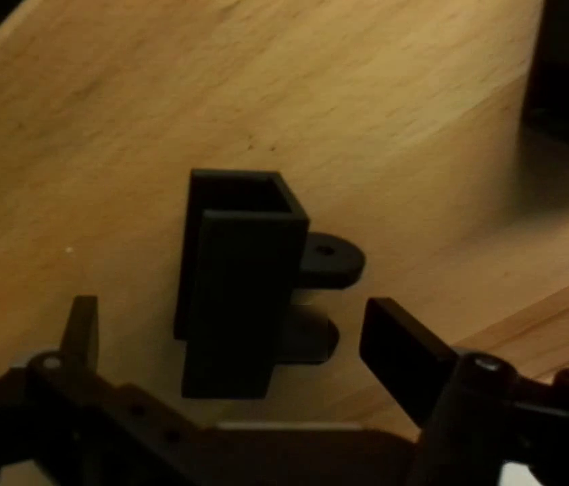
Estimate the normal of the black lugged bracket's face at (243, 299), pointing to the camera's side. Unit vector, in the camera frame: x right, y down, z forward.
[0.26, 0.50, -0.83]

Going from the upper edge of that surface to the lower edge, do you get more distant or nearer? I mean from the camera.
more distant

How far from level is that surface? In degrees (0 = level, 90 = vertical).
1°

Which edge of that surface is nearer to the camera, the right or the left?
left

